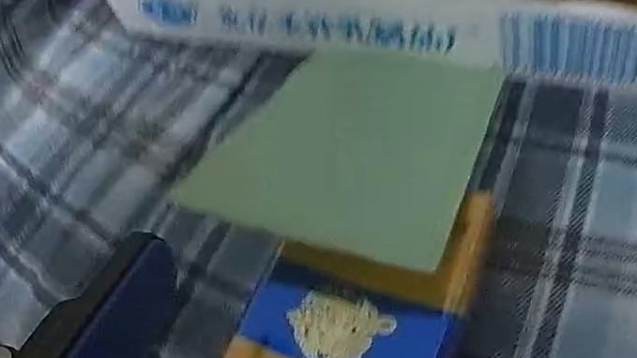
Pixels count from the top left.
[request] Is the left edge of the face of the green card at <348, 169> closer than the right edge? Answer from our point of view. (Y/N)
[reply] N
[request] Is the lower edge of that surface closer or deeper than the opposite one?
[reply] closer
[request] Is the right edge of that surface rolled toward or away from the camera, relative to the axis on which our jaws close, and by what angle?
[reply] toward by 6°
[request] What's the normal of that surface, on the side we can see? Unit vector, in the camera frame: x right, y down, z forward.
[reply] (-0.22, -0.58, -0.79)
